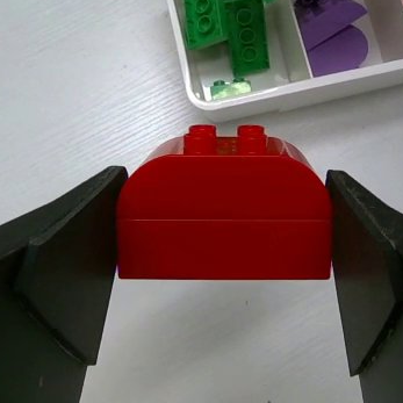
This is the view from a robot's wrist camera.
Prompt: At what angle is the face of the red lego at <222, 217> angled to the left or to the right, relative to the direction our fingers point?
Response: right by 2 degrees

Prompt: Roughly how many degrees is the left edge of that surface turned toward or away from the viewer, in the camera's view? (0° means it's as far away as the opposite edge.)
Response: away by 2 degrees

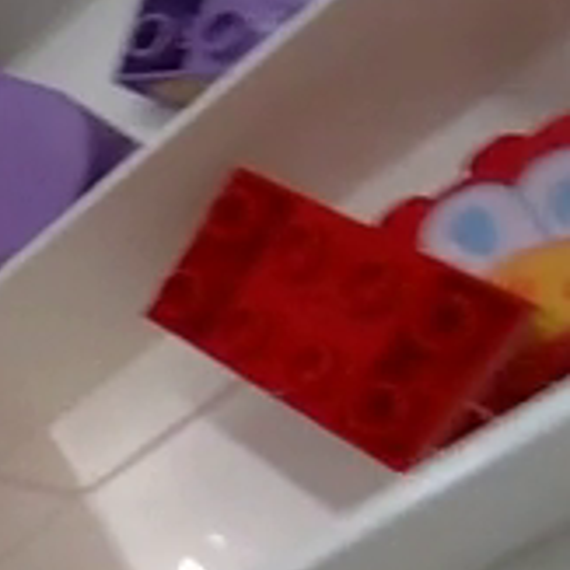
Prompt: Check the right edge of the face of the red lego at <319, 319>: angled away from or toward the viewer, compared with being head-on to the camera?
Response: toward

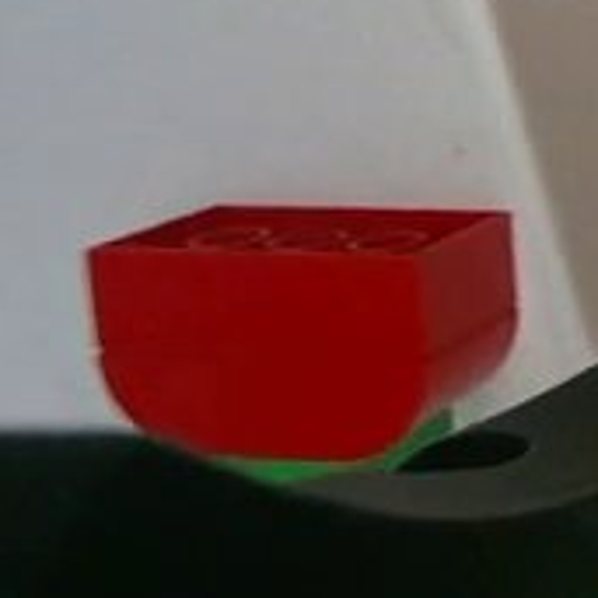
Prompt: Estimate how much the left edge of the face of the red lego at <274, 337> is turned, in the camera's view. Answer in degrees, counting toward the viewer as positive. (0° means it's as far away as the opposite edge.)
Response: -38

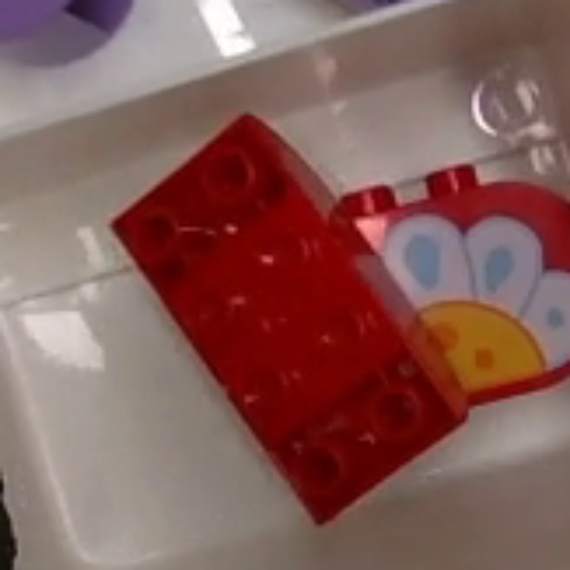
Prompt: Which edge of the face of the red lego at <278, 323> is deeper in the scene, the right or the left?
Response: left

